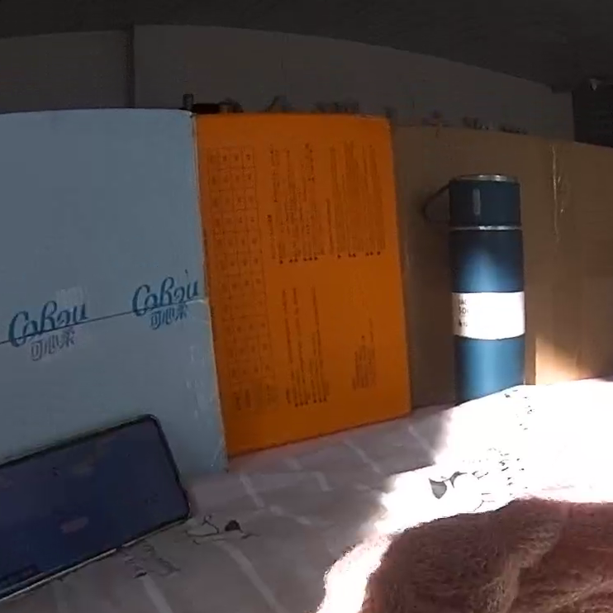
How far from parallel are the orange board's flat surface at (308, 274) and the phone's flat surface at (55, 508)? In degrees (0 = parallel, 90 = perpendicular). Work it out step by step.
Normal (right, down, forward): x=0.38, y=0.02, z=-0.93
Other normal: x=0.58, y=-0.43, z=-0.69
Result: 32 deg
